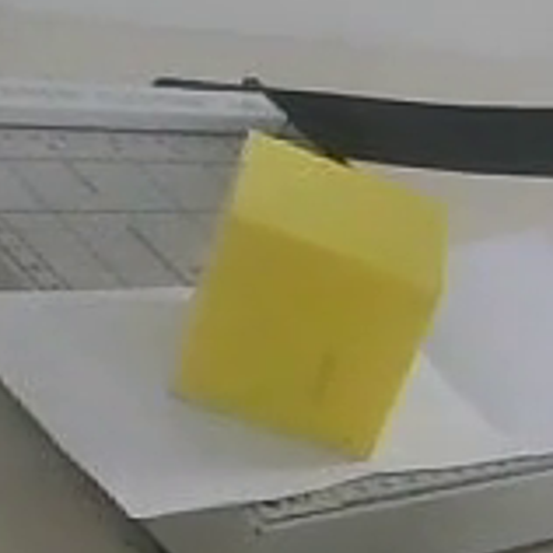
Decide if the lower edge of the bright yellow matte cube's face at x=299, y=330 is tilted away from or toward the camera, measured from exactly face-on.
Away.

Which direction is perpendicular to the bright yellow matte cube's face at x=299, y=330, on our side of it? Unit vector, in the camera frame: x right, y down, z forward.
[-0.10, 0.44, -0.89]

